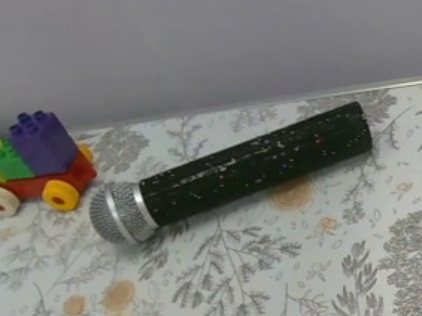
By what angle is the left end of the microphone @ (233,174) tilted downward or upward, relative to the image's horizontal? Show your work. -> Ends: left (93,227); right (367,123)
Result: 21 degrees down
